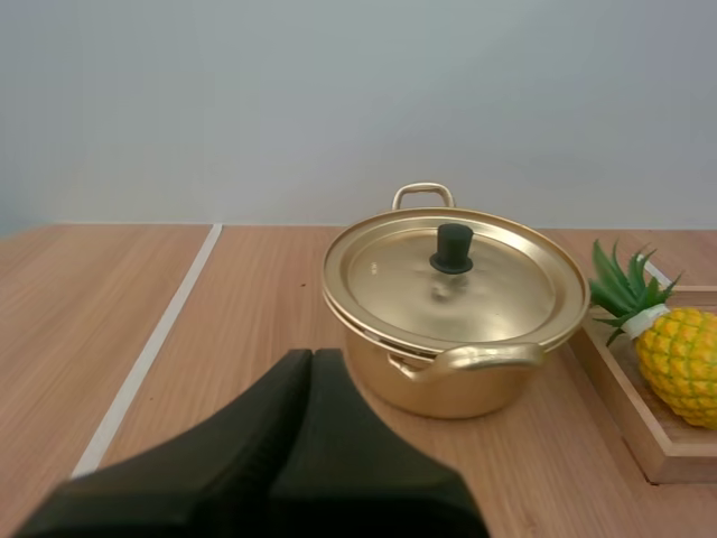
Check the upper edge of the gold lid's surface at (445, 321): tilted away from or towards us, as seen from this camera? Away from us.
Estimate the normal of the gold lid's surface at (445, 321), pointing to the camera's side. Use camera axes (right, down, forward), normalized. (-0.01, -0.83, -0.55)
